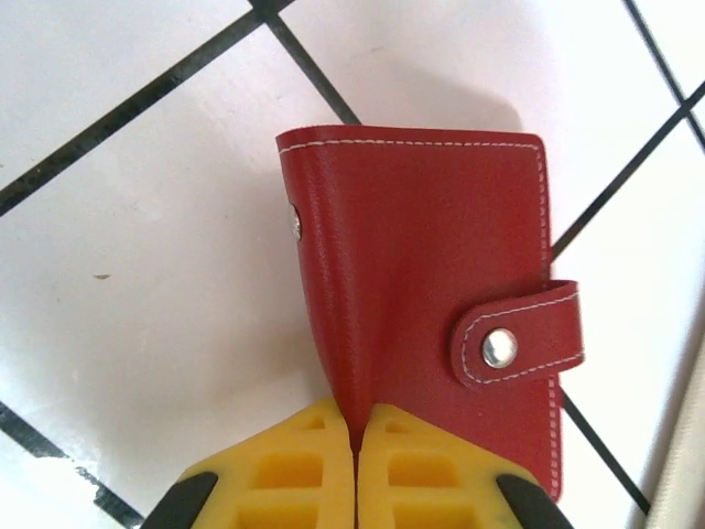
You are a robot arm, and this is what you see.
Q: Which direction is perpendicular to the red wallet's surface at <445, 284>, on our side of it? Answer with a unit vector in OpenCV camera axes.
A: (0.45, 0.05, -0.89)
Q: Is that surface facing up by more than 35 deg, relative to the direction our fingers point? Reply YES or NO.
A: NO
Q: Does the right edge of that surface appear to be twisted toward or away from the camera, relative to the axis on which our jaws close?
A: away from the camera
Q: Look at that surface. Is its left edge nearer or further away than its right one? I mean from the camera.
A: nearer
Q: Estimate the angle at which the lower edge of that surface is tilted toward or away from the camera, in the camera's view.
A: away from the camera by 6 deg
